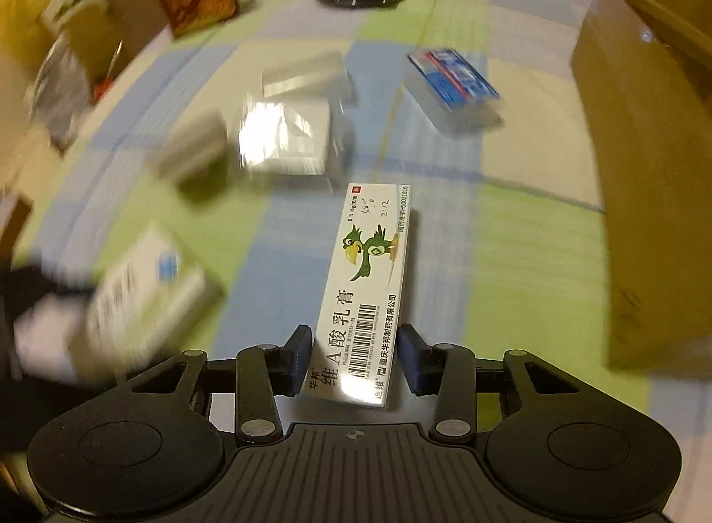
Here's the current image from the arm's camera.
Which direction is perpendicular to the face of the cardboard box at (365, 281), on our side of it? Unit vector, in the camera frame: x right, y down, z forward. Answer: [-0.11, -0.50, -0.86]
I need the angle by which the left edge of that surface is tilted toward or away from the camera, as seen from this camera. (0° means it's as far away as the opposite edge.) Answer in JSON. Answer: {"direction": "away", "degrees": 6}
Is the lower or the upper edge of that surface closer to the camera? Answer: The lower edge
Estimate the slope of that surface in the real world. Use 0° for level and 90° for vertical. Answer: 8°
